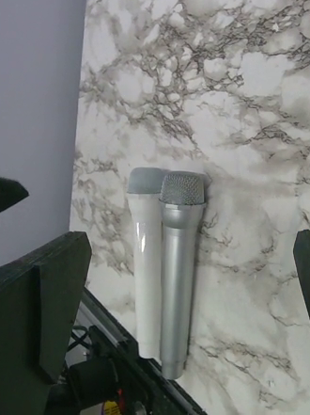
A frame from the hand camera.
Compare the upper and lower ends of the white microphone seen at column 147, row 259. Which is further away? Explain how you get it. Ends: lower column 151, row 358; upper column 143, row 167
Axis, upper to lower (right, down, forward): (0.04, 0.98, 0.17)
Result: The lower end
